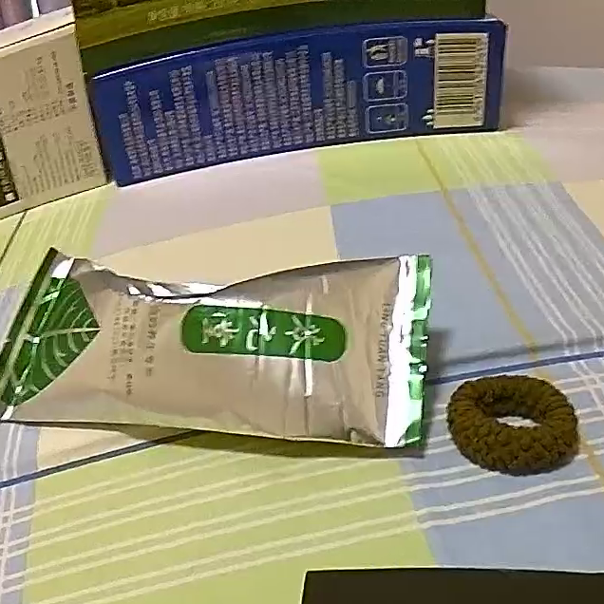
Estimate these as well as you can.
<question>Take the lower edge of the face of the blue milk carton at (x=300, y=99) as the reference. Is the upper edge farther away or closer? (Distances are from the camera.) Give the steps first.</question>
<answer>Normal (right, down, forward): x=0.10, y=0.52, z=-0.85
Result: Closer.</answer>
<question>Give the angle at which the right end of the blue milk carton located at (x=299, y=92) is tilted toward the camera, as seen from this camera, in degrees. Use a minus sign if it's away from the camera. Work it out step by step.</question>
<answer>Ends: right (x=507, y=72); left (x=96, y=141)
Axis, left to right (right, down, forward): x=0.98, y=-0.18, z=0.01
Result: -3</answer>
